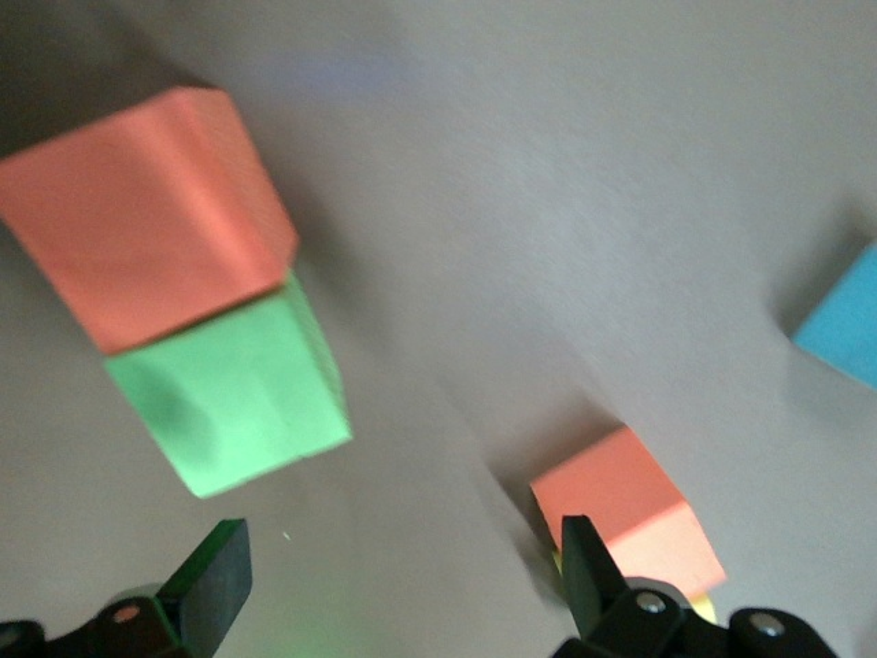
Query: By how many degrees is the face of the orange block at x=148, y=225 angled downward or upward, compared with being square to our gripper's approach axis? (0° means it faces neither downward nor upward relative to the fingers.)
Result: 15 deg down
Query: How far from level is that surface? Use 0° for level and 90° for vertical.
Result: 6 deg
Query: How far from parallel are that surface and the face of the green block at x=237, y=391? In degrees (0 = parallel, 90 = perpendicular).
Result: 5 deg
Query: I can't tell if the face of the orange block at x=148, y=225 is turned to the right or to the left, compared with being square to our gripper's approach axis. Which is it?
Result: right
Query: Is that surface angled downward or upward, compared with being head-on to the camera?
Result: down
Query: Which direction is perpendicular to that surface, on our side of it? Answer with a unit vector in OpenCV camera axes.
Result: (0.23, 0.36, -0.91)
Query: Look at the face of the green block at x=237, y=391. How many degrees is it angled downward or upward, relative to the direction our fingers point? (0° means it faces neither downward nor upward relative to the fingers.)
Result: 15 deg down
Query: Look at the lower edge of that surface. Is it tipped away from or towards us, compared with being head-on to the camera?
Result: away
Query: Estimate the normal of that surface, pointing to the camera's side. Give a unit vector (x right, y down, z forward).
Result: (0.32, 0.34, -0.88)
